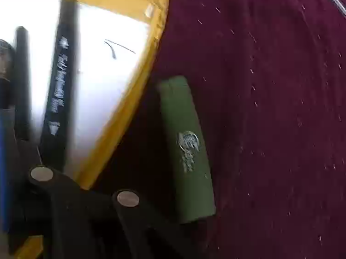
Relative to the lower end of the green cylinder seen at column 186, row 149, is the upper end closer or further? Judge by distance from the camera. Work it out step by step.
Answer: Ends: upper column 168, row 77; lower column 194, row 222
Axis, lower to upper (right, down, forward): [-0.24, -0.90, 0.36]
Result: further
